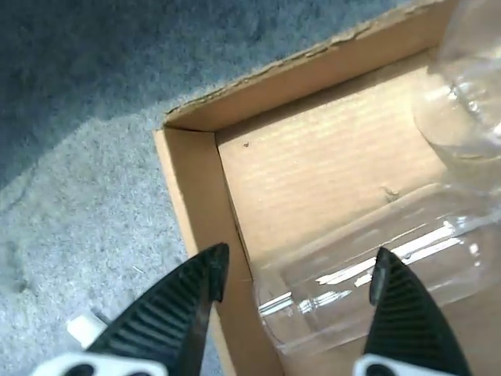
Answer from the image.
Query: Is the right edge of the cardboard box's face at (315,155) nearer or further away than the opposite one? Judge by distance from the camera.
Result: Nearer.
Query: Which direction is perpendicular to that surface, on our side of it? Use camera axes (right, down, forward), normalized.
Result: (-0.36, 0.11, -0.93)
